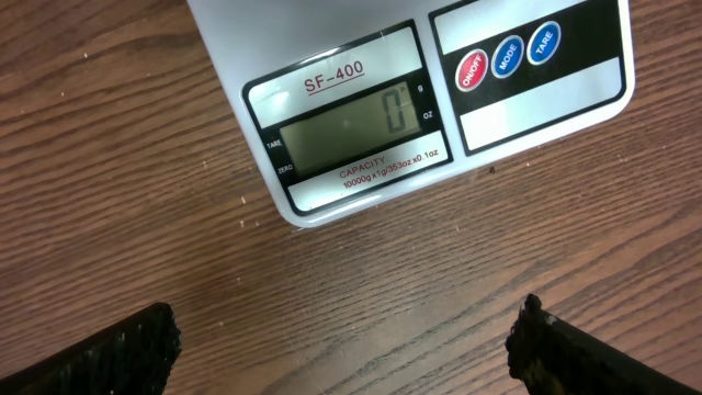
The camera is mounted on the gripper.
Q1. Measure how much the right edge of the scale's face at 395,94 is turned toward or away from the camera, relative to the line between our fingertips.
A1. 4 deg away

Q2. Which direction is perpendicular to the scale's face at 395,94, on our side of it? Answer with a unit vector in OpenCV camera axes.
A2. (0.06, 0.29, -0.95)

